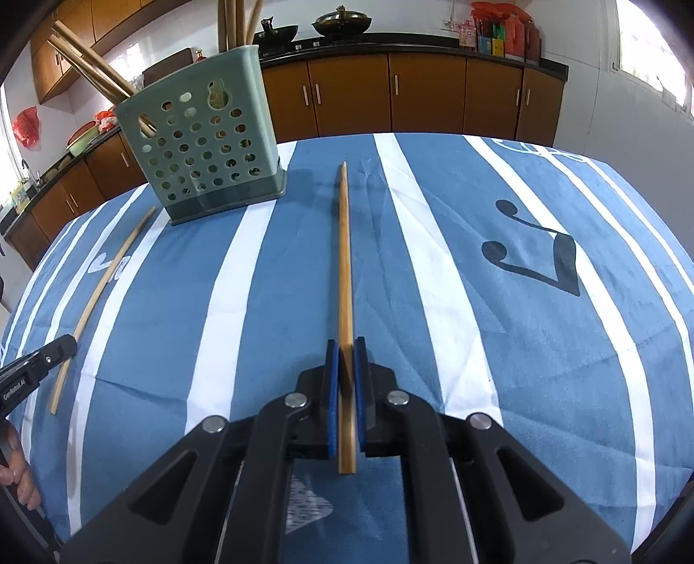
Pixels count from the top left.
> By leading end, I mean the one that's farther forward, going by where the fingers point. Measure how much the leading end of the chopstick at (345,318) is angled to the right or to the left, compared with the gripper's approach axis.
1 degree left.
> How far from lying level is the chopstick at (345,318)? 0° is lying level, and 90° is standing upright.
0 degrees.
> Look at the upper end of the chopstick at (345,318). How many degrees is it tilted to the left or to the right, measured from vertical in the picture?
1 degree left.
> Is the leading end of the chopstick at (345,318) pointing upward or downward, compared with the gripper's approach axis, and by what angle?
35 degrees up.
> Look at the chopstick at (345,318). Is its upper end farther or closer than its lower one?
Farther.
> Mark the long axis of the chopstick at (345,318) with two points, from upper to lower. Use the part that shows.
(343,162) and (349,473)
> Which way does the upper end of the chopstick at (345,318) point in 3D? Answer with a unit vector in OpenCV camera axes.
(-0.02, -0.77, 0.64)
